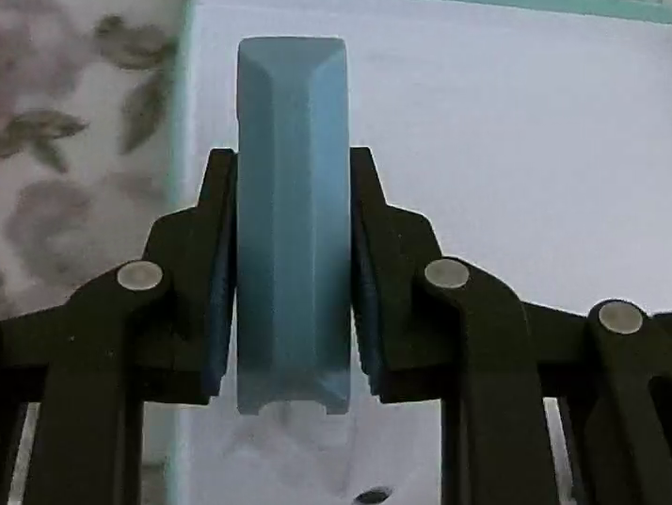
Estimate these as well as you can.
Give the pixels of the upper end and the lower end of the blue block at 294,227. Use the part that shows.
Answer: 299,38 and 287,414
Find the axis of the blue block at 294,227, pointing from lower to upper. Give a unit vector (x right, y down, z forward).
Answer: [0.02, -0.99, -0.12]
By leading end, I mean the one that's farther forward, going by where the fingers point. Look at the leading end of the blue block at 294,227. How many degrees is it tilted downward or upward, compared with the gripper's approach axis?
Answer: 58 degrees up
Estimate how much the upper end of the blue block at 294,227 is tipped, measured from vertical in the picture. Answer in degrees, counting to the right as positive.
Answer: 2
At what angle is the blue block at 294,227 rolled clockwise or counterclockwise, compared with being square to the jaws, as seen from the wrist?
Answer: 2 degrees CW
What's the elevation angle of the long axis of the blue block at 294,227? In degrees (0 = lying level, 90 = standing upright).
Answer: 9 degrees
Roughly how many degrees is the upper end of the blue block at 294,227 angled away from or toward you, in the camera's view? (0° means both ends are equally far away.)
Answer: 5 degrees toward
